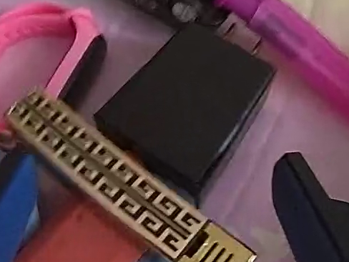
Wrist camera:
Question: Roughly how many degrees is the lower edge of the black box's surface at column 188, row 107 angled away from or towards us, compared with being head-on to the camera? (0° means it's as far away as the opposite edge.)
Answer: 29° towards

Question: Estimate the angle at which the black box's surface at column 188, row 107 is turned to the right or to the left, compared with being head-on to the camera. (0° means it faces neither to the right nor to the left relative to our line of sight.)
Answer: 4° right

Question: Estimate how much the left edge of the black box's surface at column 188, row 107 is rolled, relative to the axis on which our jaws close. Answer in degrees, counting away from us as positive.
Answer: 1

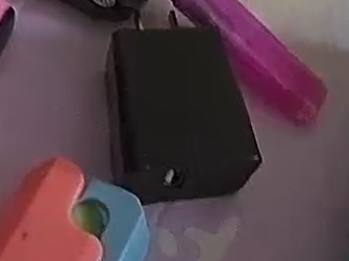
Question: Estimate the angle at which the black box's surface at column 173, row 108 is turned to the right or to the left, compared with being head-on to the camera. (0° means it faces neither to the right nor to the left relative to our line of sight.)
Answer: 13° right

